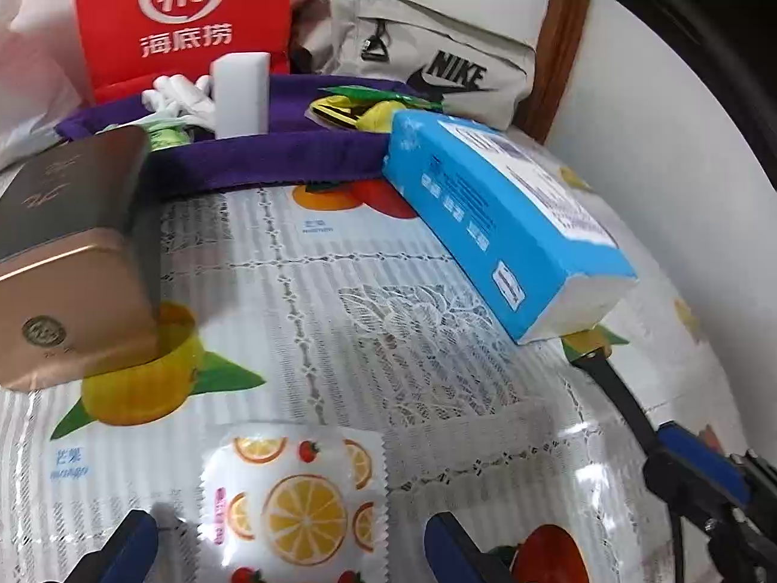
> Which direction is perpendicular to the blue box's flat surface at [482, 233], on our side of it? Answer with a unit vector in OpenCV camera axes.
x=-0.88, y=0.18, z=-0.44
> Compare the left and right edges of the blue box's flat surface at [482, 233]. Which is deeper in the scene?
Left
